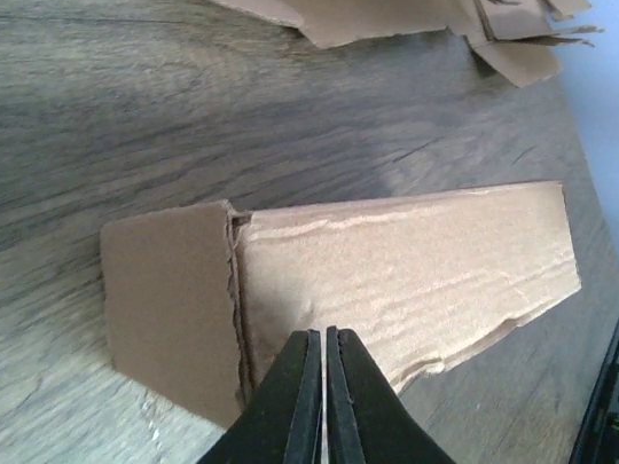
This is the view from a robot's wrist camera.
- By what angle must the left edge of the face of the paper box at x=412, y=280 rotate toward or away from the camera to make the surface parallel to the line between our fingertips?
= turn it away from the camera by 43 degrees
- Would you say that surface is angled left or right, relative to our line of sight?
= right
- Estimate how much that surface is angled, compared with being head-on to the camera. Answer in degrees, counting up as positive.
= 5
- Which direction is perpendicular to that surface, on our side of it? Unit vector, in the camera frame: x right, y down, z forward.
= (0.65, -0.11, -0.75)
